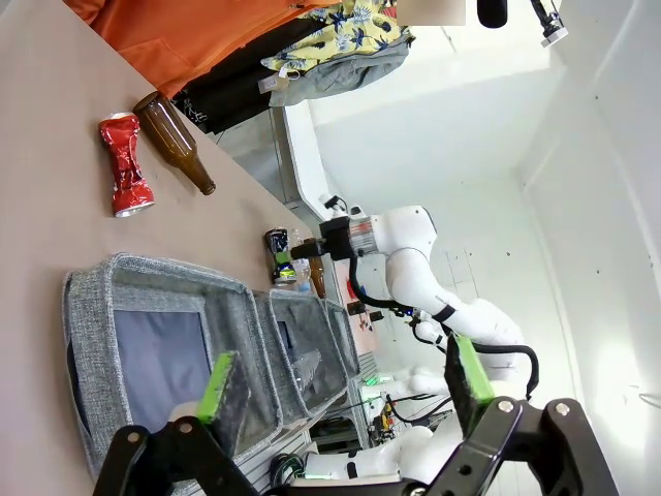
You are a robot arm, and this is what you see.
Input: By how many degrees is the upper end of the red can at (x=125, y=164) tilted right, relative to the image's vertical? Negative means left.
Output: -10
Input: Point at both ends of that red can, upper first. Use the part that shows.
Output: (x=117, y=113) and (x=135, y=214)
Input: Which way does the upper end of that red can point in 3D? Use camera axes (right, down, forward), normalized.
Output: (-0.29, -0.96, 0.02)
